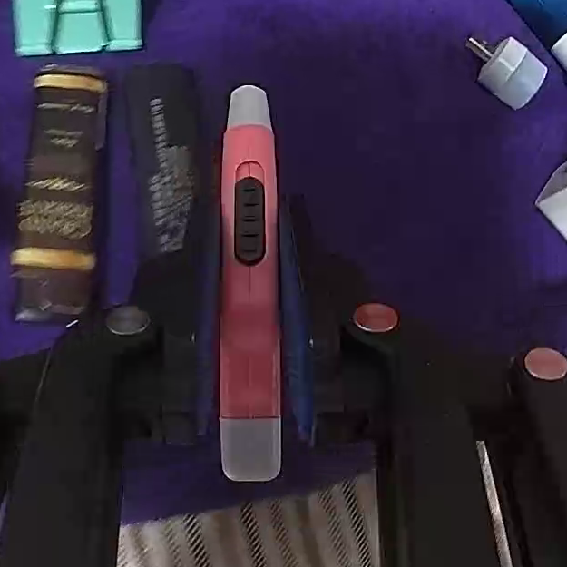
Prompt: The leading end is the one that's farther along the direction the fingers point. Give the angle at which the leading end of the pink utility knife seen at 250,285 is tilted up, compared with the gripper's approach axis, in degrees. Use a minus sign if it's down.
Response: 43

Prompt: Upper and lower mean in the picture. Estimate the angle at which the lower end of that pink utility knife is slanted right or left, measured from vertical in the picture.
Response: 0°

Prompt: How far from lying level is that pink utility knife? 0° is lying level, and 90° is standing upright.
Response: 0°

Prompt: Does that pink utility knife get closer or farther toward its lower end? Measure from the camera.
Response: Closer

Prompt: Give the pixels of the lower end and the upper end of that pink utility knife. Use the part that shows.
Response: 251,481 and 248,85

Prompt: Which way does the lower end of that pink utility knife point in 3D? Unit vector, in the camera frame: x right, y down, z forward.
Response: (0.03, 0.99, -0.16)

